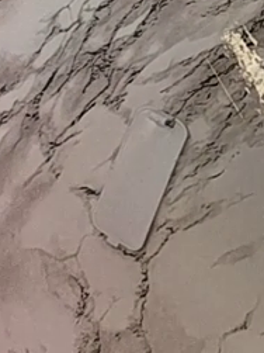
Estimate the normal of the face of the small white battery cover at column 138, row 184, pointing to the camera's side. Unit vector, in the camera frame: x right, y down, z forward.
(-0.41, -0.10, -0.91)
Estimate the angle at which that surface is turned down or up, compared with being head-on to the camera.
Up by 5°
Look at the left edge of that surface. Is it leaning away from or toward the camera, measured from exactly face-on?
Away from the camera
